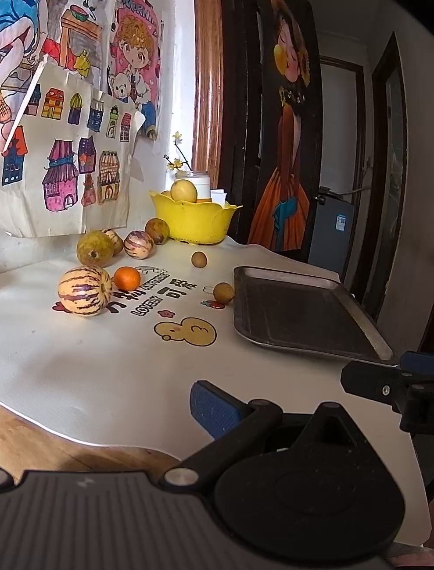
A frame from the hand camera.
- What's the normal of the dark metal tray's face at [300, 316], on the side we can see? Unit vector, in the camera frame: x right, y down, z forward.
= x=0.15, y=-0.94, z=-0.30
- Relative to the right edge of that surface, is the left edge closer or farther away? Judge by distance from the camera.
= Closer
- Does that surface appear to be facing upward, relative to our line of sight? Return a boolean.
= True
